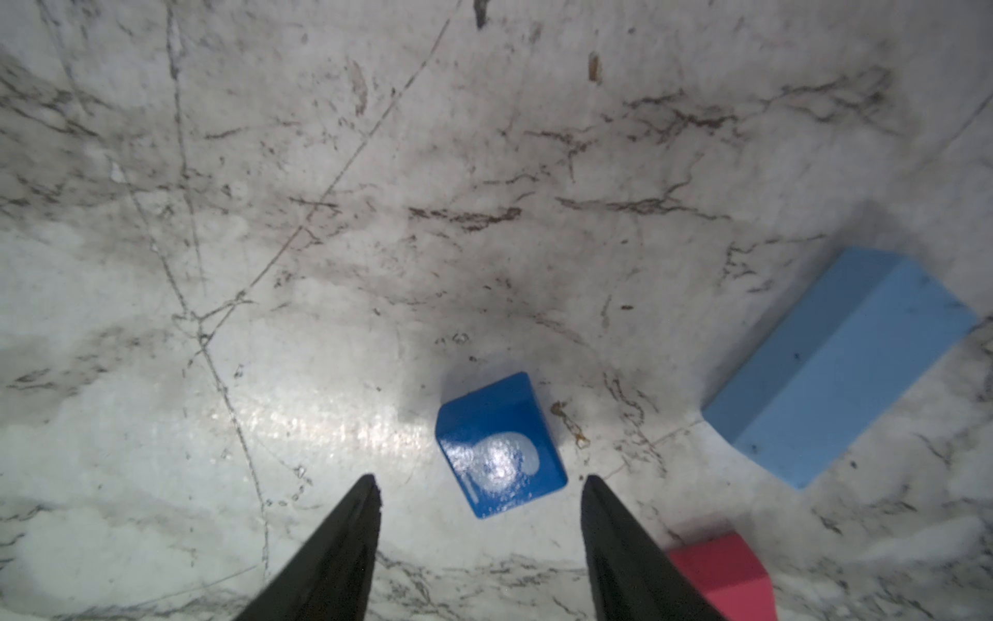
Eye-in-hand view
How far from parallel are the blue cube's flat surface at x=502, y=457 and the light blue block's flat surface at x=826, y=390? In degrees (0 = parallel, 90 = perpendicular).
2 degrees.
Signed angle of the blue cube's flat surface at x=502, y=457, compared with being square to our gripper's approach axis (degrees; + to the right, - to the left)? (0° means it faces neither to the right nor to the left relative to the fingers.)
-1
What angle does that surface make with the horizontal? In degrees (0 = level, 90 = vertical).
2 degrees.
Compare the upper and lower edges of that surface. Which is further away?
Lower.
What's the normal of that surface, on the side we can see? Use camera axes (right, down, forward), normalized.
[0.03, 0.28, -0.96]
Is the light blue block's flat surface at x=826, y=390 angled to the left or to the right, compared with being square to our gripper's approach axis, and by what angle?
0 degrees.
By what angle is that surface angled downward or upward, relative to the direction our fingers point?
11 degrees up.
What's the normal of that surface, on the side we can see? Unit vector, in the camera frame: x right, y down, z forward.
[0.04, 0.31, -0.95]
